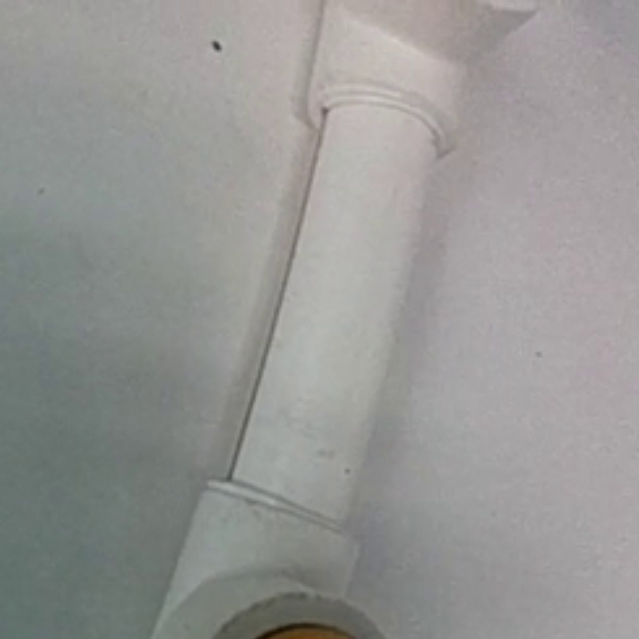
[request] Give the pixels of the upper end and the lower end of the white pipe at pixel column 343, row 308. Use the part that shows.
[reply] column 391, row 105 and column 284, row 507
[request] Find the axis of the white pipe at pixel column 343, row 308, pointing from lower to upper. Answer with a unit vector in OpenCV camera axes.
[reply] [0.28, -0.92, 0.28]
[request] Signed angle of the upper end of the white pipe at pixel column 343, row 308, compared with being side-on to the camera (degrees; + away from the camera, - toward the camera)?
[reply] 19
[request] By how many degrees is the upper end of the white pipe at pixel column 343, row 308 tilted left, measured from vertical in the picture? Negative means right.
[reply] -15
